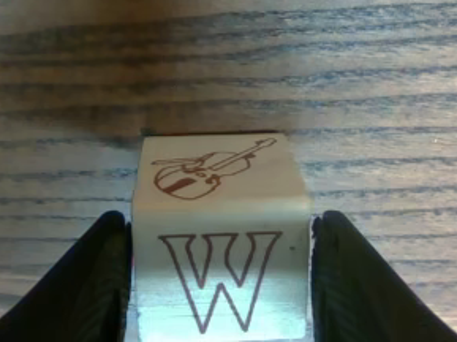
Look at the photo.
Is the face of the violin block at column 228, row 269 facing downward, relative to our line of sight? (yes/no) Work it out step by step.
Normal (right, down, forward): [0.07, 0.36, -0.93]
Result: Yes.
